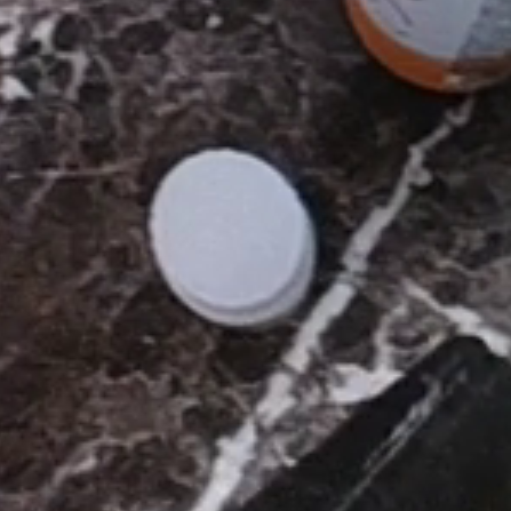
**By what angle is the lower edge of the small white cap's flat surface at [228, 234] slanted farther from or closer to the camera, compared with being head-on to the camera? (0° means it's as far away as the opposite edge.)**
6 degrees closer

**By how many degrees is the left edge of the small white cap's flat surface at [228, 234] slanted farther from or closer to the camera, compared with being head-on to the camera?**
3 degrees farther

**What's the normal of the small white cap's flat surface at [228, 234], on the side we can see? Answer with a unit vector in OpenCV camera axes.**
[-0.03, -0.09, -1.00]

